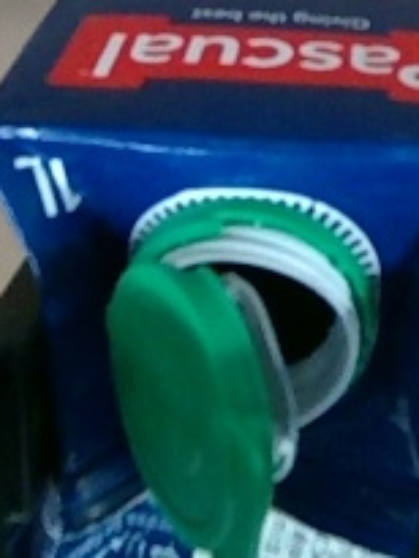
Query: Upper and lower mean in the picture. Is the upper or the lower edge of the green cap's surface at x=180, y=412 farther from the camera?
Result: lower
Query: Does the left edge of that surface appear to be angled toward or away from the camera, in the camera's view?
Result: away
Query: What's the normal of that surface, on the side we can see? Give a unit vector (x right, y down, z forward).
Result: x=-0.65, y=0.39, z=-0.65
